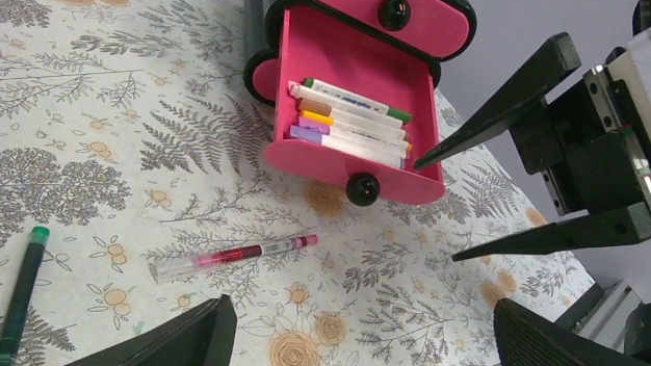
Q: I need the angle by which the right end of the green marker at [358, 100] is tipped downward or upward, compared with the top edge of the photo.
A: downward by 20°
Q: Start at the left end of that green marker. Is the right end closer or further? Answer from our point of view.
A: further
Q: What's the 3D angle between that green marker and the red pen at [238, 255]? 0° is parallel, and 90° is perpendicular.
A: 22°
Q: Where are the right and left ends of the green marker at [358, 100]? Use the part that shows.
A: [410, 119] and [304, 80]
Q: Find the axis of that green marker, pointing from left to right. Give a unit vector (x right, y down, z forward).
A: (0.89, 0.21, 0.41)
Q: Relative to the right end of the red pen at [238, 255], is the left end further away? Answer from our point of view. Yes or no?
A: no
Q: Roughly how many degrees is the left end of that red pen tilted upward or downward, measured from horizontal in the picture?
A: downward by 12°
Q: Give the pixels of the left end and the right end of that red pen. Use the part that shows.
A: [152, 273] and [317, 238]
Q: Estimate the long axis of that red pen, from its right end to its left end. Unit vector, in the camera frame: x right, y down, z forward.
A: (-0.78, 0.09, -0.62)
